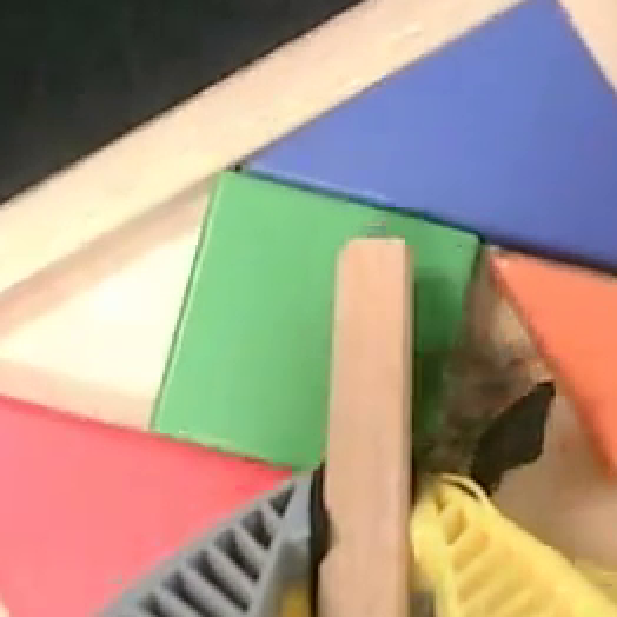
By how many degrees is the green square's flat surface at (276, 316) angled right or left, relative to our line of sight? Left by 5°
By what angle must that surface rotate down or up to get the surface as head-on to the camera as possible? Turn it down by 8°
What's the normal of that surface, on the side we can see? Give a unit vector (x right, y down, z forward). x=-0.06, y=-0.14, z=-0.99
